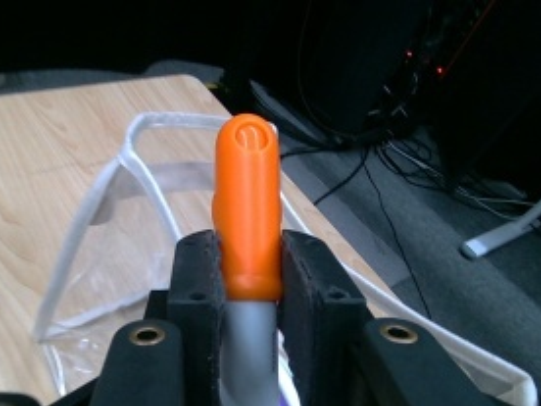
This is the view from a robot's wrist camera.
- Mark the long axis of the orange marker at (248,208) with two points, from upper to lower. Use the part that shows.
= (246,114) and (249,299)
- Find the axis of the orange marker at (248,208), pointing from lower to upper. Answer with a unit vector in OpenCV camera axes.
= [-0.03, -0.94, 0.35]
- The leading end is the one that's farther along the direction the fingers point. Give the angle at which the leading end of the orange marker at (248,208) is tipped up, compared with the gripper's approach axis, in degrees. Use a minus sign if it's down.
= 56
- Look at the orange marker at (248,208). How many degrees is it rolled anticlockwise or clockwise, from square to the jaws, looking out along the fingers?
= 0°
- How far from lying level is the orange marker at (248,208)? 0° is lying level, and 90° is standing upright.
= 24°
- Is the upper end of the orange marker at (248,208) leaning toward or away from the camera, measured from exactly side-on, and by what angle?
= away by 21°
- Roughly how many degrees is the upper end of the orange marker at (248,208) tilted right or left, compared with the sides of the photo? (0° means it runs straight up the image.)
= left by 1°
